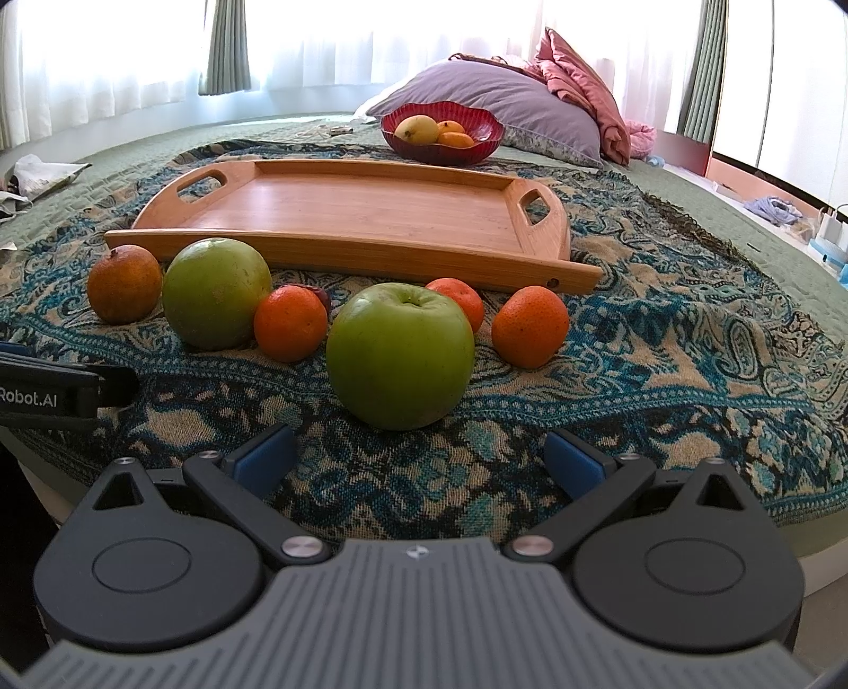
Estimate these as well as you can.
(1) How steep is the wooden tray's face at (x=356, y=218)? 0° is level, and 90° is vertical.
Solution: 2°
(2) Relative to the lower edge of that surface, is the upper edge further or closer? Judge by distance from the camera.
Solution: further
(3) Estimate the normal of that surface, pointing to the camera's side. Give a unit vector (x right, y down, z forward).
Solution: x=0.08, y=-0.80, z=-0.60
